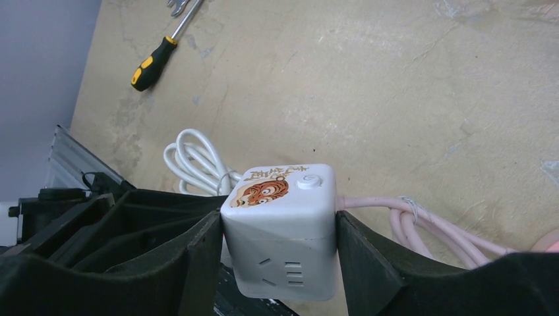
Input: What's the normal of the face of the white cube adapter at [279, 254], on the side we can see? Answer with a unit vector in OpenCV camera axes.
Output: (-0.17, 0.40, -0.90)
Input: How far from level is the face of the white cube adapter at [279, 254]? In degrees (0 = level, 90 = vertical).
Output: 32°.
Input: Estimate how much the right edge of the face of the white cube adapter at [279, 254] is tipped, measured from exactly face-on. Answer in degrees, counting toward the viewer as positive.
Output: 13
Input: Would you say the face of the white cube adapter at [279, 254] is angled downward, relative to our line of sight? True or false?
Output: True.
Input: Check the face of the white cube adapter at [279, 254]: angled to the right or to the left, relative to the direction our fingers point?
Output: To the left.
